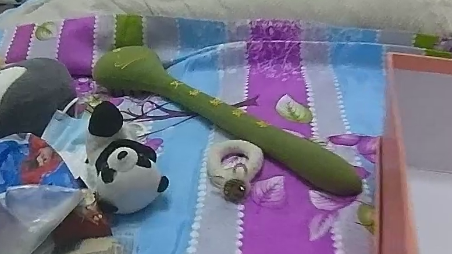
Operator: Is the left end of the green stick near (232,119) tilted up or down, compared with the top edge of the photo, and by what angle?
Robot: Up by 29 degrees.
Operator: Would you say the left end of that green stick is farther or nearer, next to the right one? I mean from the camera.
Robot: Farther.
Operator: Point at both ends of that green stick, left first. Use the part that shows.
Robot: (101,51) and (359,194)
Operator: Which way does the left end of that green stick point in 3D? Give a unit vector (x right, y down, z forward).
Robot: [-0.65, -0.37, 0.66]
